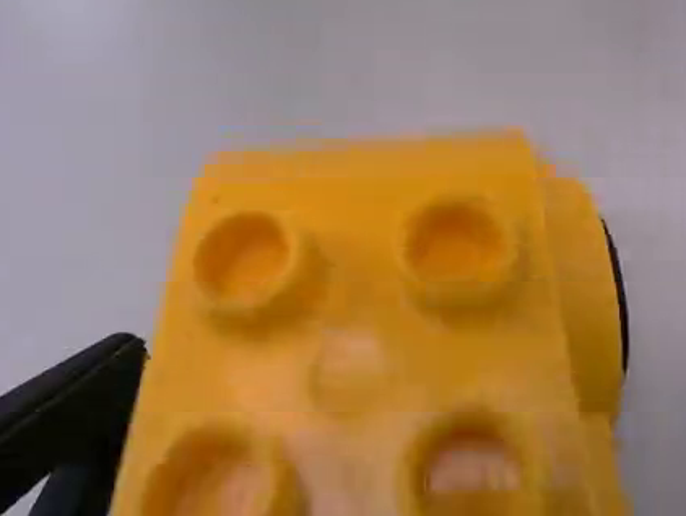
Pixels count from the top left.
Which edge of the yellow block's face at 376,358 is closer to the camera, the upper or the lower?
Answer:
lower
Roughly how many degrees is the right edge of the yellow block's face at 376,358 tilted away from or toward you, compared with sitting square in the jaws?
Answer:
toward by 1°
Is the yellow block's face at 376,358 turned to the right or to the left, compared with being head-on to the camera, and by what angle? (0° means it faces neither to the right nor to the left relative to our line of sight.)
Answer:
left by 8°
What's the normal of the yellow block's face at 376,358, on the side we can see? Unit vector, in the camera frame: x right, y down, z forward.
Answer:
(-0.18, -0.36, -0.92)
